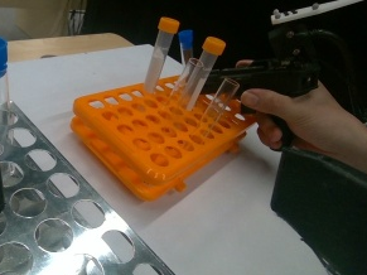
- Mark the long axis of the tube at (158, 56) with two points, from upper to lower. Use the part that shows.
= (170, 18) and (147, 92)
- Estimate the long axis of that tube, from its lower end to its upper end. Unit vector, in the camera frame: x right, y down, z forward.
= x=0.35, y=-0.81, z=-0.48
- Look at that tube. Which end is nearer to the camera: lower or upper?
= the upper end
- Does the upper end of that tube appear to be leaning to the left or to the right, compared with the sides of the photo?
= to the right
